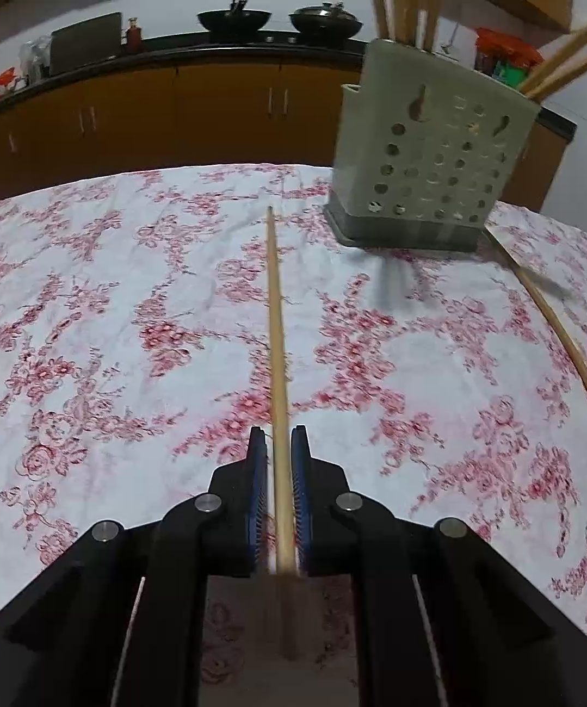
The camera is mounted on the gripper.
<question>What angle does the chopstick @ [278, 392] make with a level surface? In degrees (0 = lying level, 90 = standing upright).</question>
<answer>1°.</answer>
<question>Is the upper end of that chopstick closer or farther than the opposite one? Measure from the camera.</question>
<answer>Farther.</answer>
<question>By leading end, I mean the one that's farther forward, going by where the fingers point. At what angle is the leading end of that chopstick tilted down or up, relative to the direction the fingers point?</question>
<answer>37° up.</answer>
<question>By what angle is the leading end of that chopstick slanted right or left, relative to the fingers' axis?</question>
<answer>2° left.</answer>
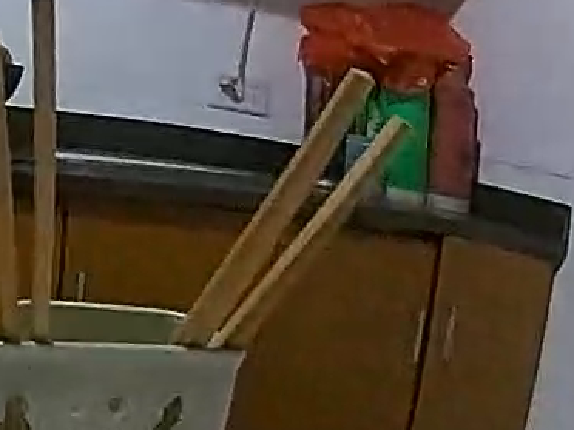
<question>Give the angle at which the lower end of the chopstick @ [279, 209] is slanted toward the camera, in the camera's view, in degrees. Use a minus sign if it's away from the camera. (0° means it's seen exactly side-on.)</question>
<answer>-8</answer>
